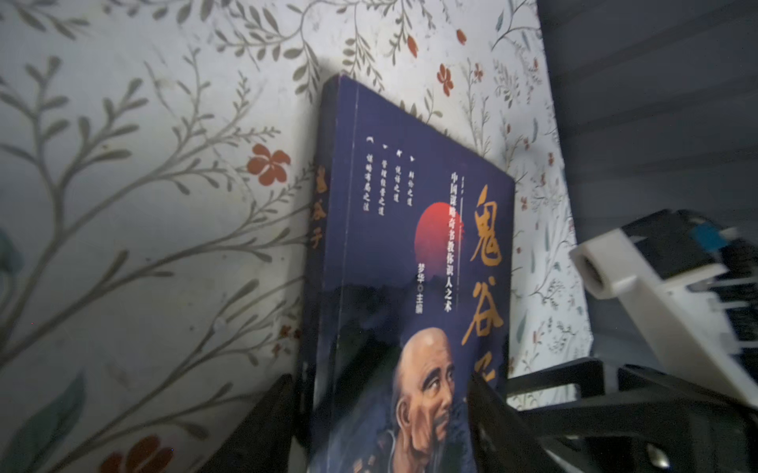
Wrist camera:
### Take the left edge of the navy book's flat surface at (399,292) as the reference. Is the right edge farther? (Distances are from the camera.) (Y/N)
Y

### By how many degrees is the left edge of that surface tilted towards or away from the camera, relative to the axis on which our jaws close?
39° towards

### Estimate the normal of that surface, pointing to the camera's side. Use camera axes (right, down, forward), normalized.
[0.63, -0.03, -0.77]

